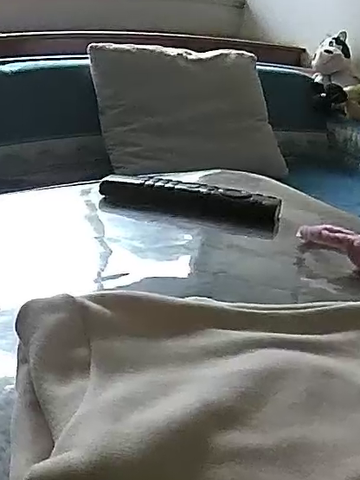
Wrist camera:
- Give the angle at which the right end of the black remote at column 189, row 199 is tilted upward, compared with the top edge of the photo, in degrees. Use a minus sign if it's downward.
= -8
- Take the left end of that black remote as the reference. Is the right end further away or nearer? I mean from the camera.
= nearer
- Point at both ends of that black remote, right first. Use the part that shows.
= column 279, row 214 and column 99, row 187
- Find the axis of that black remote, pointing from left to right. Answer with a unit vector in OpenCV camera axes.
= (0.96, 0.15, -0.23)
